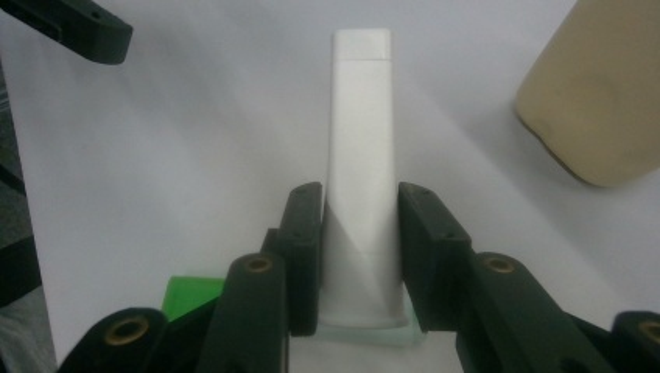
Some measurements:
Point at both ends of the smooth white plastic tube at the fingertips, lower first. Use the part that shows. (363, 326) and (359, 29)
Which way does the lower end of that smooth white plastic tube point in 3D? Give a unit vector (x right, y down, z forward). x=-0.01, y=0.97, z=-0.26
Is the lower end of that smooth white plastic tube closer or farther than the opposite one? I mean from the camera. closer
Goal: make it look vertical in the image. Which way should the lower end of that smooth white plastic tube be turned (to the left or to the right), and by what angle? turn it 1 degree left
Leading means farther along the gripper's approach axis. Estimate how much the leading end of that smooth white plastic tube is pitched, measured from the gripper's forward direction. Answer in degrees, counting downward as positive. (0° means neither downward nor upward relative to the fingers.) -57
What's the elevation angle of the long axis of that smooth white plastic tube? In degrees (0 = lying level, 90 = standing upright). 12 degrees
